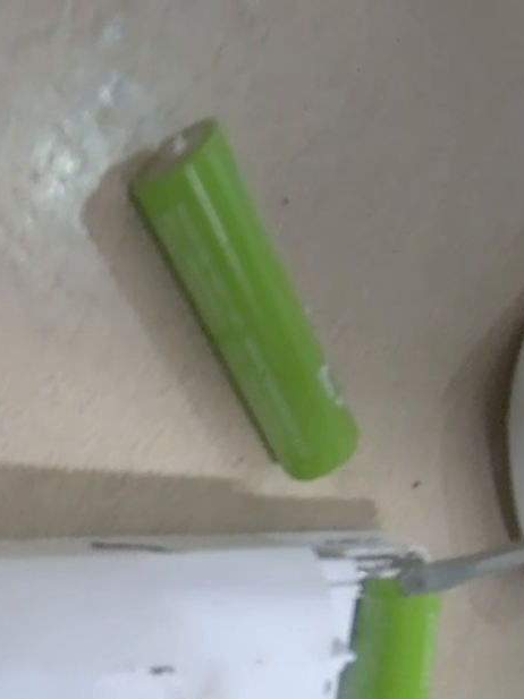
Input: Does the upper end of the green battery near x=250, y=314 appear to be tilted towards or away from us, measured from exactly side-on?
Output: towards
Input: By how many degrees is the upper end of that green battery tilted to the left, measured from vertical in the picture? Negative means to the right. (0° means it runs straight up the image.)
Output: 26
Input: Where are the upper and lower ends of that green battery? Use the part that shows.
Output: x=167, y=141 and x=327, y=474
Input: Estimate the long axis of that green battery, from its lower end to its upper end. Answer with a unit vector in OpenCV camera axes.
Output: [-0.44, -0.79, -0.41]
